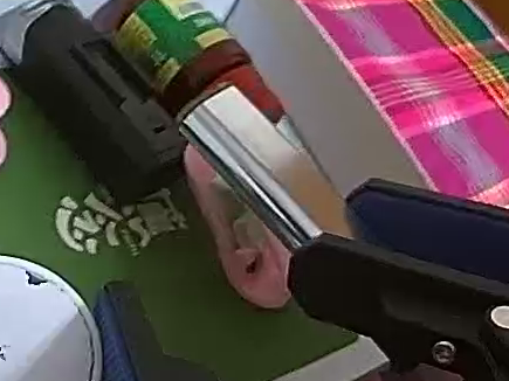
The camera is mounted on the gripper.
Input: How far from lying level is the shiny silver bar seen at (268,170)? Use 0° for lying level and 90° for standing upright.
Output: 5°
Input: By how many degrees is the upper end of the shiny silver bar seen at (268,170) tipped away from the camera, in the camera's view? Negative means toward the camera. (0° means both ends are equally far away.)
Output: 3
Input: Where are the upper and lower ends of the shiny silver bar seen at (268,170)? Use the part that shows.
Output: (202,94) and (332,248)
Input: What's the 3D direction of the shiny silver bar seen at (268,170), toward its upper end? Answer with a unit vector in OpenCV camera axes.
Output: [-0.65, -0.76, 0.05]
